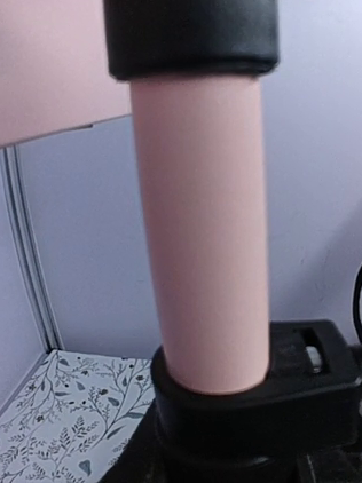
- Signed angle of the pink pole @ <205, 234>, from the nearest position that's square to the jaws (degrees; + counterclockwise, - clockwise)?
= 3
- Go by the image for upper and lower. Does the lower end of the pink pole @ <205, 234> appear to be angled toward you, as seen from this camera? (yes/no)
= No
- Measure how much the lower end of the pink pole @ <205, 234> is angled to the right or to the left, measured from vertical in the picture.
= Right by 5°
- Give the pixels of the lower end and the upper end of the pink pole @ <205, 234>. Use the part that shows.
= <220, 394> and <193, 74>
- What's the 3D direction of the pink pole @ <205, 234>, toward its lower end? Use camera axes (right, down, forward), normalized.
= x=0.09, y=0.95, z=0.31
